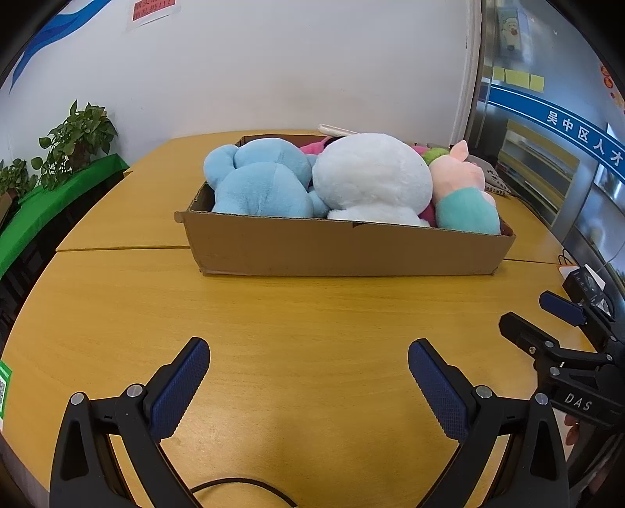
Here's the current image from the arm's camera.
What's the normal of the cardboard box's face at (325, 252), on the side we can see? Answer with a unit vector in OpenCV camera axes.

(0.05, 0.74, -0.67)

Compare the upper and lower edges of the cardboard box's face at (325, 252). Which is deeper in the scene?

the lower edge

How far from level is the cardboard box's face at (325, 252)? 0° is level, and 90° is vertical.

84°

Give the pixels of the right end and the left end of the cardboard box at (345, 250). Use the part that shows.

(515, 259) and (172, 248)

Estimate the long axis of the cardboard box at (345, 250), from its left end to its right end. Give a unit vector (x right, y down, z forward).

(0.99, 0.02, 0.11)

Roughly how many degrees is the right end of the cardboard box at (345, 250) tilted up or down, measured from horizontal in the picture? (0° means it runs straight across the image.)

2° down

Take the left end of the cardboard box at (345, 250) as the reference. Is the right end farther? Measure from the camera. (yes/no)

yes

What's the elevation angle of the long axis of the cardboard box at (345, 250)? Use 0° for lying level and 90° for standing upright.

1°

